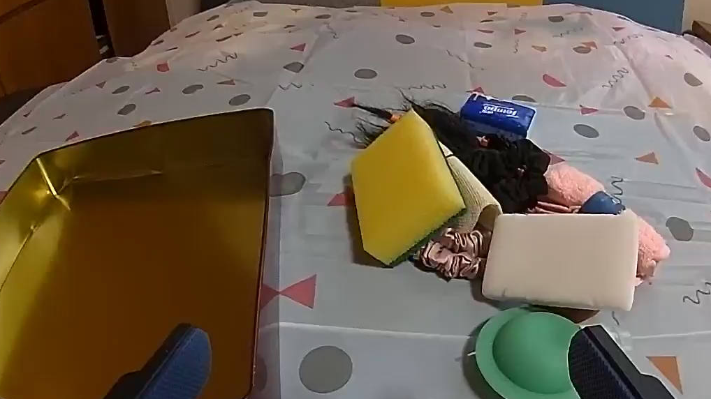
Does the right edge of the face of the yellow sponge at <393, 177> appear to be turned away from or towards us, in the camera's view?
towards

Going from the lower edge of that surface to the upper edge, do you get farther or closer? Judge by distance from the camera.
farther

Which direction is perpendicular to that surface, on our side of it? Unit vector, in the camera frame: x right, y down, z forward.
(-0.70, -0.46, -0.55)

